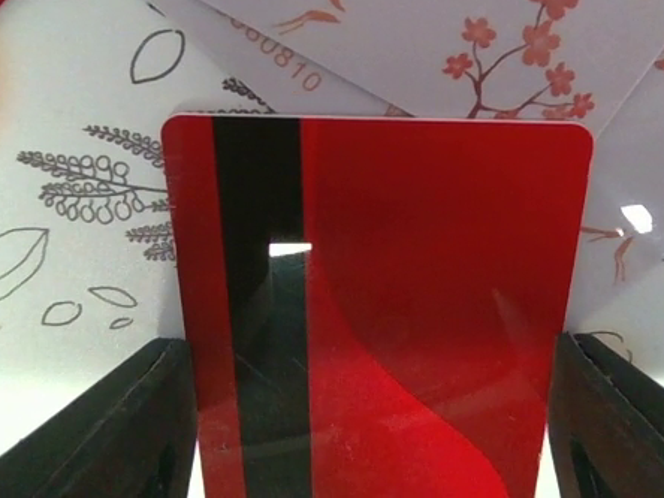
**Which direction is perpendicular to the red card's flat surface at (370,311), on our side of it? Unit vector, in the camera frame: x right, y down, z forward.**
x=-0.06, y=0.51, z=-0.86

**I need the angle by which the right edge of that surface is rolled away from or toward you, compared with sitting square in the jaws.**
Away by 1°.

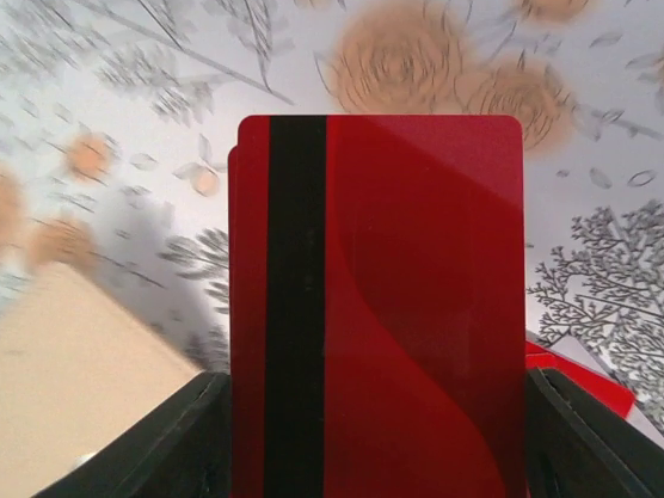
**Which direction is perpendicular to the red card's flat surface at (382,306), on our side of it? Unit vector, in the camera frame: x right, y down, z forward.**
x=-0.09, y=-0.03, z=-1.00

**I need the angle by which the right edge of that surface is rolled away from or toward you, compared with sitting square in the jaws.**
Away by 2°.

